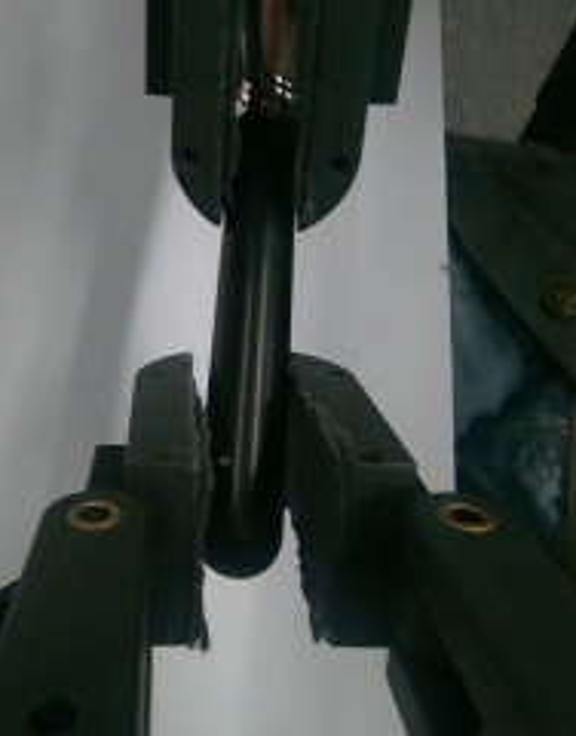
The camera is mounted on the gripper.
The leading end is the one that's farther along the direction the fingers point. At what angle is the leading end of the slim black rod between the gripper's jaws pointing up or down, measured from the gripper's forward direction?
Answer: 68° up
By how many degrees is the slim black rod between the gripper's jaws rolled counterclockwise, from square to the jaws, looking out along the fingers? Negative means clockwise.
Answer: -4
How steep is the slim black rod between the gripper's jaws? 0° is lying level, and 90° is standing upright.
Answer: 14°
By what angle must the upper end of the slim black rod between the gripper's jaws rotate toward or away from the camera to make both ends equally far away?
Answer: turn it 7° toward the camera
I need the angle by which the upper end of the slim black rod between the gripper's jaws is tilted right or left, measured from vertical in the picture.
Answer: 3° right
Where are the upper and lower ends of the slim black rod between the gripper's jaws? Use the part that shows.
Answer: (267, 115) and (240, 576)
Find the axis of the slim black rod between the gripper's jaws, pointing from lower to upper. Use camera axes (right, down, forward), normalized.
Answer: [0.05, -1.00, 0.08]
